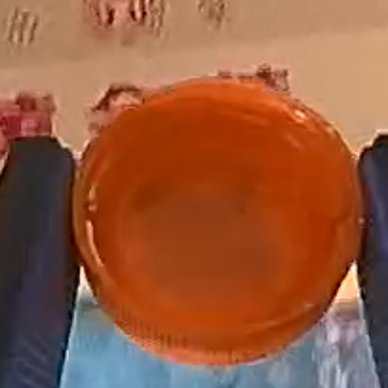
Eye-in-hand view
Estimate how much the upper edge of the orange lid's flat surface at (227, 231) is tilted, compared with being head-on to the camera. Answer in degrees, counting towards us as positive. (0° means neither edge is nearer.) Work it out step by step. Normal (right, down, forward): x=-0.01, y=0.03, z=-1.00
Result: 4
